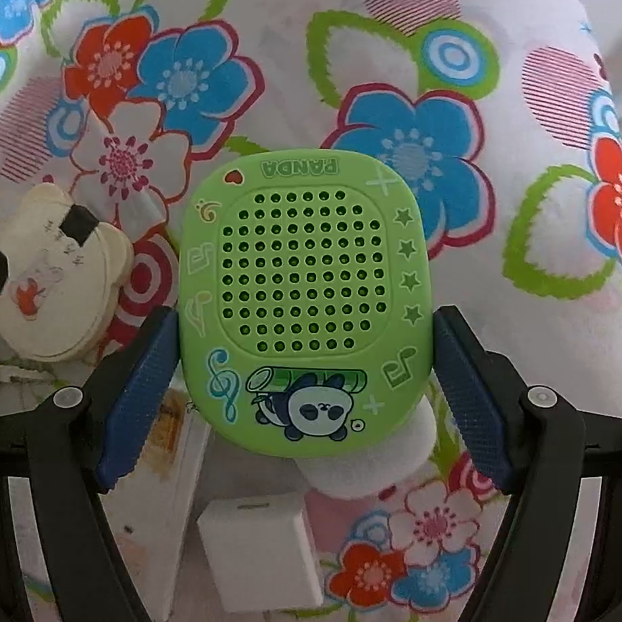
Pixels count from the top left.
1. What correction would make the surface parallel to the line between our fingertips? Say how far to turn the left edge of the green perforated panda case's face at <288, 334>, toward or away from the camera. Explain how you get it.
Normal (right, down, forward): x=-0.01, y=-0.04, z=-1.00
Line between the fingertips: x=1.00, y=0.00, z=0.02
Result: turn it toward the camera by 1°
